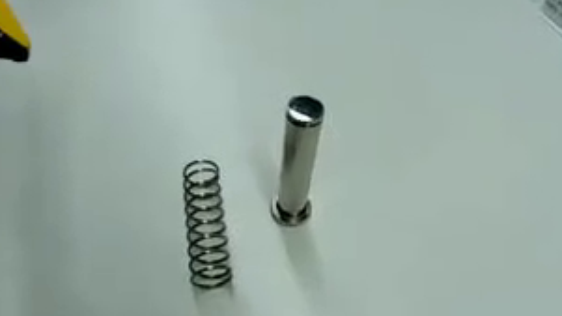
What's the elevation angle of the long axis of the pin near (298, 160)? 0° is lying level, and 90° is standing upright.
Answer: 89 degrees
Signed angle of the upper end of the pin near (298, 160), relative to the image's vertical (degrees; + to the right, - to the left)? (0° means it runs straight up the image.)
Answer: 7
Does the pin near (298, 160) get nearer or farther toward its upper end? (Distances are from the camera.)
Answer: nearer
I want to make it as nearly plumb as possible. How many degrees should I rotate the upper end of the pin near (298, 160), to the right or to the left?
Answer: turn it right by 1 degree
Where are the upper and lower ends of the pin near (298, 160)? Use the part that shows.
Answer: (306, 95) and (290, 226)
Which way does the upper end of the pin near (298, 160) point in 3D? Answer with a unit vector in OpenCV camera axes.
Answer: x=0.04, y=-0.63, z=-0.77
